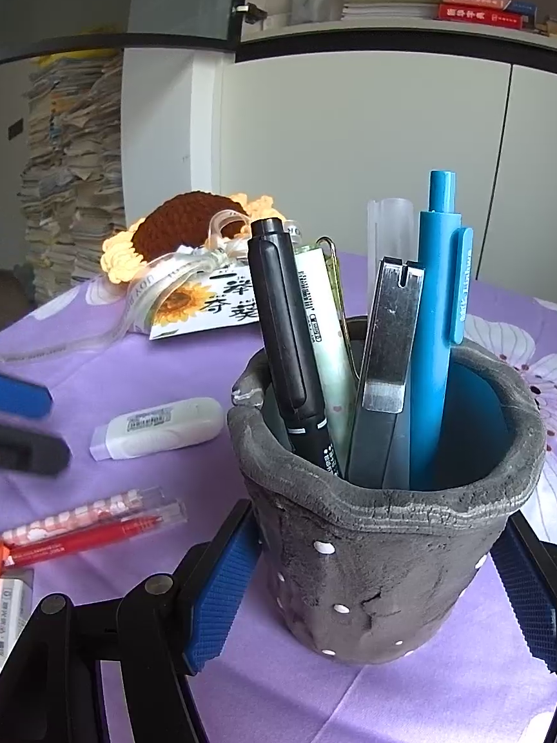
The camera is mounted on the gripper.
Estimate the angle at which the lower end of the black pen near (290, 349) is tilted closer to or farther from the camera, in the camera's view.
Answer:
10° farther from the camera
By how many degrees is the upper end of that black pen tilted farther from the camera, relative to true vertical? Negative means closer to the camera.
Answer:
22
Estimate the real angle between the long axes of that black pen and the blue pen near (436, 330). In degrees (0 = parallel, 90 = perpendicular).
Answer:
14°
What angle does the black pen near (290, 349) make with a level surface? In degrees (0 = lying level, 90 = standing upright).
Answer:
66°
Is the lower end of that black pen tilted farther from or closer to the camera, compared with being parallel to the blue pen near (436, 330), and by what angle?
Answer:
5° closer to the camera
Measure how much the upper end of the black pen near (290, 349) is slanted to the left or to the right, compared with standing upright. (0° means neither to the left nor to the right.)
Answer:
11° to the left
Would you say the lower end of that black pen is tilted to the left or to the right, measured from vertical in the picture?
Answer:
To the right
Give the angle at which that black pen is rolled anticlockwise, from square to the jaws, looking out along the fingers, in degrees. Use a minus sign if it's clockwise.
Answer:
10
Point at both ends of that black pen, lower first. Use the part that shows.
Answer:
(322, 479) and (264, 218)
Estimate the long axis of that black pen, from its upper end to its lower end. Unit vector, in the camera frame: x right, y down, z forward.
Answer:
x=0.23, y=0.95, z=0.20
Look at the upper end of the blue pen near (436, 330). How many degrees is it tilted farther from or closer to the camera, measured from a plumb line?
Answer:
16° farther from the camera
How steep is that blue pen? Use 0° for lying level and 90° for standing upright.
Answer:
73°
